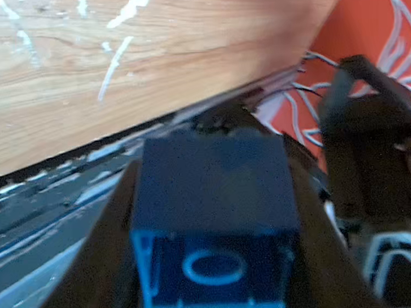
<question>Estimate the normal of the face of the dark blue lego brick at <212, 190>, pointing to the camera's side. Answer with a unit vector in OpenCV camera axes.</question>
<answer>x=0.06, y=-0.44, z=-0.90</answer>
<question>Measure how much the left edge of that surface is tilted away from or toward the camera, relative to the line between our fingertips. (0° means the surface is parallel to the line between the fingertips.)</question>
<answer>Toward by 4 deg</answer>
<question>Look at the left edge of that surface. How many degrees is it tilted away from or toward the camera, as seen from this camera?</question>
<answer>Toward by 5 deg</answer>
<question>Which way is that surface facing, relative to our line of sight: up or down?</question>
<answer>Up</answer>
